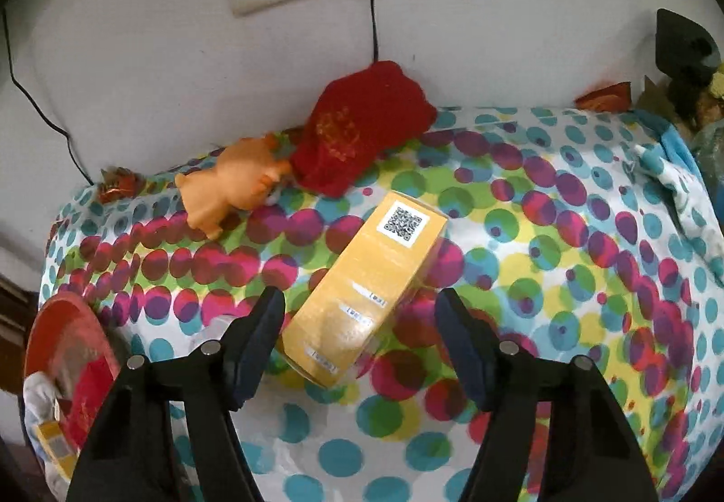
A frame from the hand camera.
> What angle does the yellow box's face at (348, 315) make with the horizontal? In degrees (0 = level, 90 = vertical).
10 deg.
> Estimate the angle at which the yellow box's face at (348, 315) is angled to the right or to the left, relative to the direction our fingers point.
1 deg left.
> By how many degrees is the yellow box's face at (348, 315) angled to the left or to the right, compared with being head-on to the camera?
3 deg left.
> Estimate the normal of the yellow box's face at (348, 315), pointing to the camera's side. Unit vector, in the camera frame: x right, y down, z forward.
(-0.01, -0.27, -0.96)
